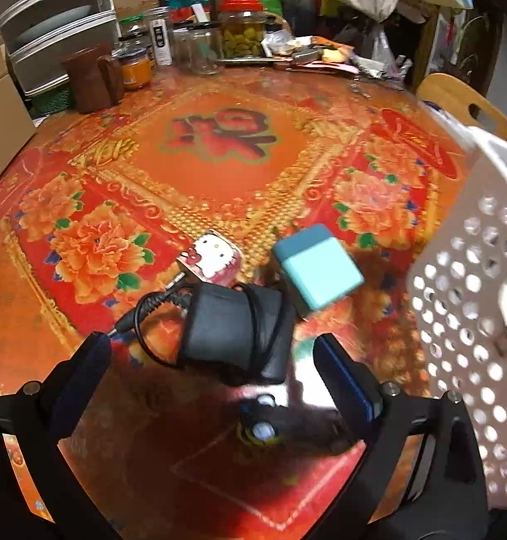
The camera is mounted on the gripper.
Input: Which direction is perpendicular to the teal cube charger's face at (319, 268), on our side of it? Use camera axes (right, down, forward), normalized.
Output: (0.08, -0.42, -0.90)
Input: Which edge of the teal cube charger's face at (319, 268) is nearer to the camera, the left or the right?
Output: The left edge
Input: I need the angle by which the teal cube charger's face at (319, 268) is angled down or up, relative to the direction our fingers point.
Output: 42 degrees up
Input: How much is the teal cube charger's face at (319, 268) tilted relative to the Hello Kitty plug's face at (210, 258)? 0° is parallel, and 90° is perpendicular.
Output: 2 degrees
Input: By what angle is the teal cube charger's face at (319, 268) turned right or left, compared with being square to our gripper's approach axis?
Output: 6 degrees left
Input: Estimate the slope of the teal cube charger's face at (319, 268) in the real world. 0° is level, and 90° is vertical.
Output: 3 degrees
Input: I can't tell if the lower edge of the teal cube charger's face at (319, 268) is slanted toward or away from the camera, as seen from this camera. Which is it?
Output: Toward the camera
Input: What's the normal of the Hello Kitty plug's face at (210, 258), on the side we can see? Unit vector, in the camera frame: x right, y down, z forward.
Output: (0.09, -0.45, -0.89)
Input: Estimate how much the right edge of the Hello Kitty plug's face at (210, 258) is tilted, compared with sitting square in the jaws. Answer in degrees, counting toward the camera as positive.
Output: 4
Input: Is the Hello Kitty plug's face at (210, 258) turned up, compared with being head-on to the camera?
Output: Yes
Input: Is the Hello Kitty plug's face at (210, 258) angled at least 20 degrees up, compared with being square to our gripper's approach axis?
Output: Yes
